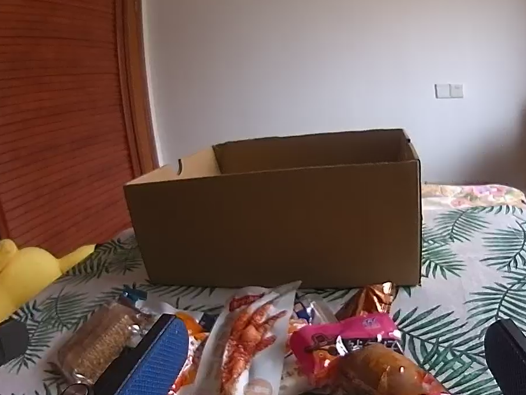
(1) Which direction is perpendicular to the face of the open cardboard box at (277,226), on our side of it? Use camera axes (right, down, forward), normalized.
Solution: x=-0.29, y=0.35, z=-0.89
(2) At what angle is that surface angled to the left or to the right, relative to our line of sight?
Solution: to the left by 16 degrees
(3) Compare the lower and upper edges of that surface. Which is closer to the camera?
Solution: the upper edge
